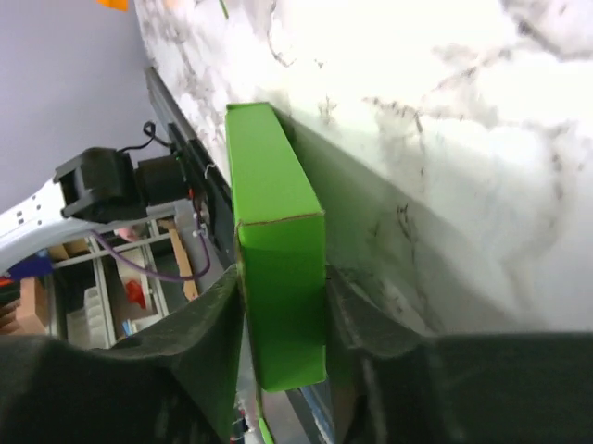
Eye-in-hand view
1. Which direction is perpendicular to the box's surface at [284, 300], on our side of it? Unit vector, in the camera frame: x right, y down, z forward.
[0.17, 0.46, -0.87]
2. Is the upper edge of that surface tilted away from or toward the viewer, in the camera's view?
toward the viewer
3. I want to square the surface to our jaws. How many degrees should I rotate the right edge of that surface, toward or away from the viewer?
turn it 10 degrees toward the viewer
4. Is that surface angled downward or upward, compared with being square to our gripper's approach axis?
upward
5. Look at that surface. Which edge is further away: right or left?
the right edge
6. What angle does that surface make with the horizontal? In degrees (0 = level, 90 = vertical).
72 degrees
